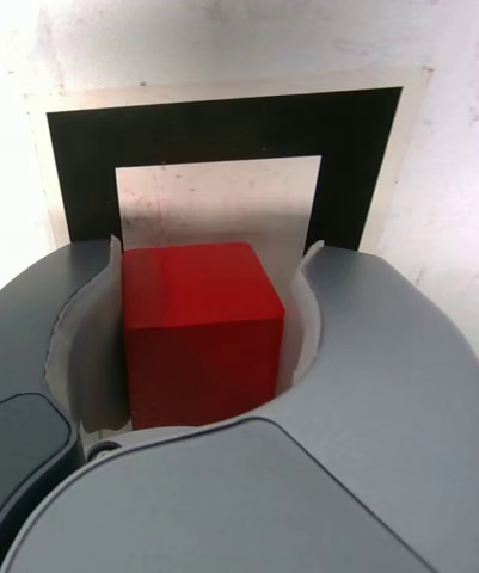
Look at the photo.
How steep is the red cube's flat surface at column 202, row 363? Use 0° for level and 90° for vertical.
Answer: 13 degrees.
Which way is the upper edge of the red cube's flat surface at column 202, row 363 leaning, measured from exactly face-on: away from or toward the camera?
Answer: Toward the camera.
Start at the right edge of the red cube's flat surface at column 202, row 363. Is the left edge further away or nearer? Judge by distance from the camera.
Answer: Nearer.
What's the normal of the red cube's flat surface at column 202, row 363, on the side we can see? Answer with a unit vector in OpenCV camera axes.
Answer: [0.21, 0.45, -0.87]
